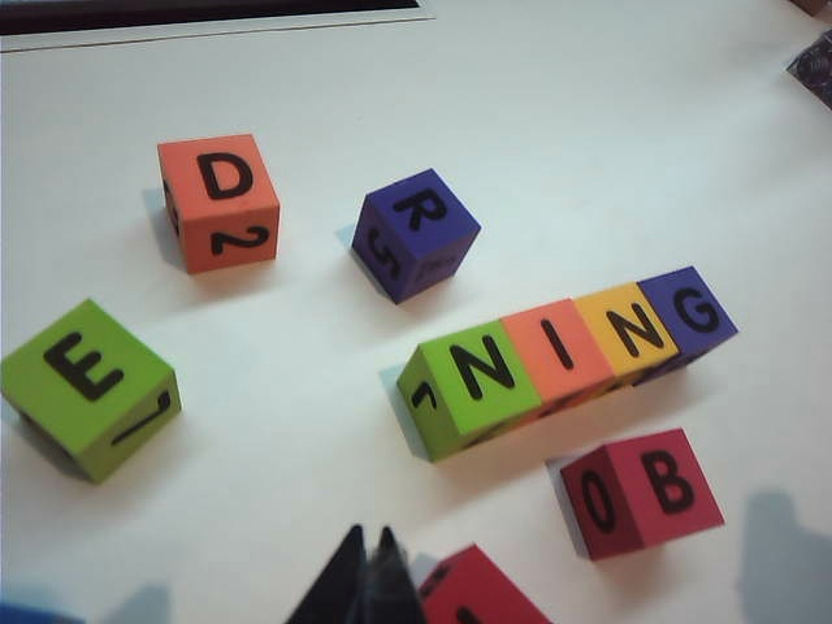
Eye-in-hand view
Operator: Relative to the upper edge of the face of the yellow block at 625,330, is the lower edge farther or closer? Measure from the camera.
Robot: Closer.
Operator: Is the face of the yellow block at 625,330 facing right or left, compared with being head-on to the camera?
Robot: Right.
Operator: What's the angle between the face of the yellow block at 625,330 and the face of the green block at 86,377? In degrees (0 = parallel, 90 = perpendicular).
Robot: 0°.
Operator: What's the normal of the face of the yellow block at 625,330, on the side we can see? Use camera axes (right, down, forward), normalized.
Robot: x=0.26, y=-0.48, z=-0.84
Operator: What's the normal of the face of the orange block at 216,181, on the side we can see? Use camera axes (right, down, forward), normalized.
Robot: x=0.25, y=-0.47, z=-0.85
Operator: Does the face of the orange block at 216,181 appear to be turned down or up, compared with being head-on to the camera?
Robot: Up.
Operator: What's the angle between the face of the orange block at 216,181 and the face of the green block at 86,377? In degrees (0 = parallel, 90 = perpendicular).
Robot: 1°.
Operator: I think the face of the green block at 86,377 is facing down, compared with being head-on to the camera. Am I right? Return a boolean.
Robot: False
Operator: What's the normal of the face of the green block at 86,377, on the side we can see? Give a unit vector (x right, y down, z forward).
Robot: x=0.27, y=-0.48, z=-0.84
